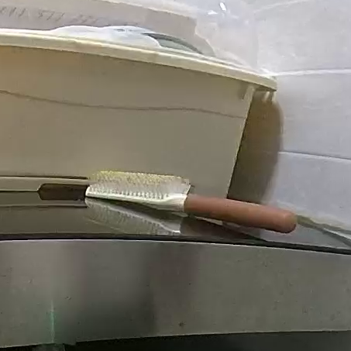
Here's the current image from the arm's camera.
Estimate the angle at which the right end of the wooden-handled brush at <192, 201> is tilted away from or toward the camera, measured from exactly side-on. 28 degrees toward the camera
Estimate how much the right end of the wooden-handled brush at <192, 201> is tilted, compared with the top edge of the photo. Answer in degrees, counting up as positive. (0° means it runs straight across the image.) -14
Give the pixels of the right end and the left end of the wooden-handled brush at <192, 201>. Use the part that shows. <295, 228> and <89, 178>
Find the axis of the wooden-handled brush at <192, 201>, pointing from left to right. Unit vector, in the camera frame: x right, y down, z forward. [0.85, 0.19, -0.50]
